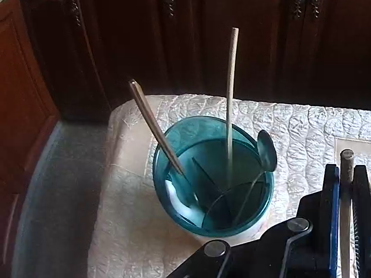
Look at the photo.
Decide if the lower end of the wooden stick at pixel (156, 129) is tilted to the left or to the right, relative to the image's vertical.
to the right

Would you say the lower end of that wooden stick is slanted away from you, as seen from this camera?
yes

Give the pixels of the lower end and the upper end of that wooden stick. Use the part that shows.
(184, 176) and (131, 79)

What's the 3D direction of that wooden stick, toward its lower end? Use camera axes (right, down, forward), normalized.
x=0.40, y=0.72, z=0.56

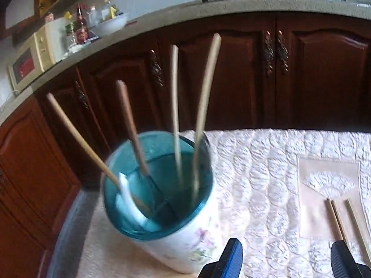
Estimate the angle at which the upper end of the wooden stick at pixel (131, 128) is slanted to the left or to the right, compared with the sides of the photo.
to the left by 15 degrees

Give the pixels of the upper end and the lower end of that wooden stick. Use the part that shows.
(120, 79) and (147, 176)

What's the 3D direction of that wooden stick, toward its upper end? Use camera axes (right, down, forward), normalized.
x=-0.26, y=-0.94, z=-0.23

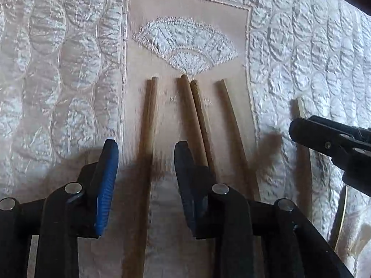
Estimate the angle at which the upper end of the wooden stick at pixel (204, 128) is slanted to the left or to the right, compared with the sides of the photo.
to the left by 12 degrees

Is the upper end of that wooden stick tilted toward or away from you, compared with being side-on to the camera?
away from me

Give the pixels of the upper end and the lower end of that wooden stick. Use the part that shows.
(193, 80) and (214, 177)

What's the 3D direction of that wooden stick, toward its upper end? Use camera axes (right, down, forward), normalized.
x=-0.19, y=-0.97, z=0.11

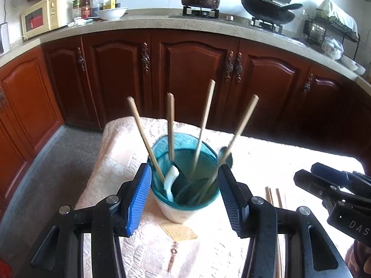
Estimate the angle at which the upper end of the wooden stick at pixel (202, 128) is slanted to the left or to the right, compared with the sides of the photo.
to the right by 12 degrees

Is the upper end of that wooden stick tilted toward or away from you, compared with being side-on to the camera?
toward me

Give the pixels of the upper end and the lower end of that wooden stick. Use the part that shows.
(212, 79) and (191, 176)

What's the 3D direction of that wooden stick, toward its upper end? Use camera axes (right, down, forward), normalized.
x=0.18, y=-0.93, z=-0.33

